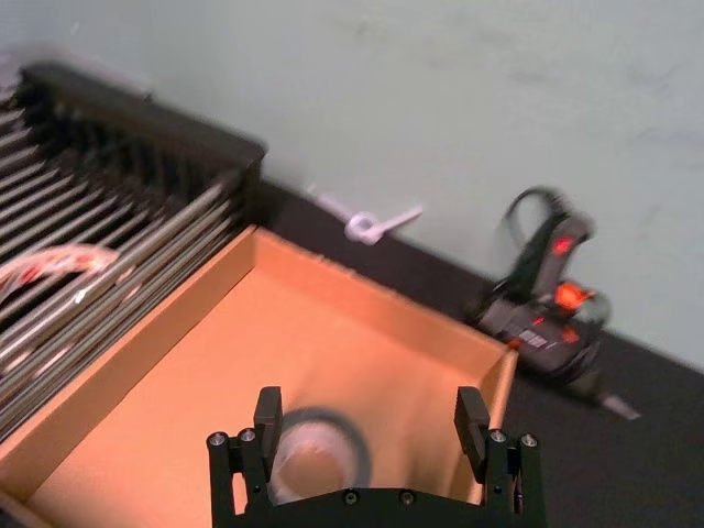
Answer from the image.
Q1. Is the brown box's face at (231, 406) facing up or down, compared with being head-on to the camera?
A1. Up

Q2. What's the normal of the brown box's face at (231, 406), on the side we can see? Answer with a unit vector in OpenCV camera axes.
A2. (0.15, -0.71, -0.69)

